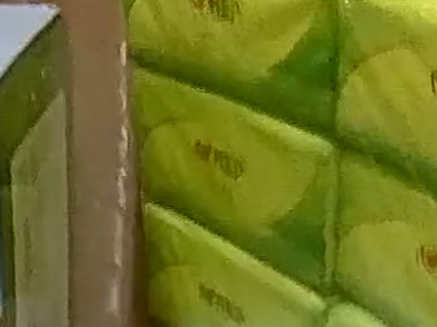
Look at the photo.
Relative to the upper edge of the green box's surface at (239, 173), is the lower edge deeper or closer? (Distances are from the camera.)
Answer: deeper
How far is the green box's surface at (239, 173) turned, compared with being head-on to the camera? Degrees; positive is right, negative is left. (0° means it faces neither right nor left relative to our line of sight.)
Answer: -43
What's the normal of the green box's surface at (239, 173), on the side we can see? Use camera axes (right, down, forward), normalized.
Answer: [-0.67, 0.29, -0.68]
